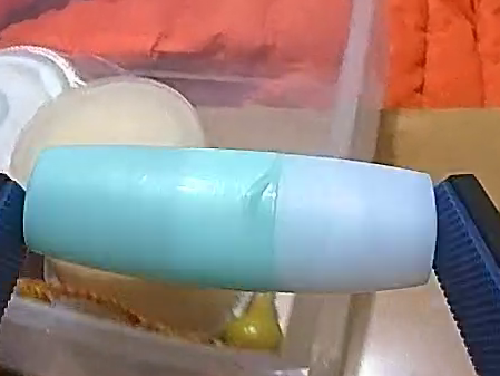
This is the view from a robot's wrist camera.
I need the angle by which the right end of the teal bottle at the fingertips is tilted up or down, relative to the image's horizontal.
Down by 5 deg.
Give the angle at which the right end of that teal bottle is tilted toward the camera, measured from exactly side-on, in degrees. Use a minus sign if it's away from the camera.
4
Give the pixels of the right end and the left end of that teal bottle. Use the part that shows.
437,232 and 21,196
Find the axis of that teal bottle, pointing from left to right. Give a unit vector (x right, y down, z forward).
[1.00, 0.08, -0.04]
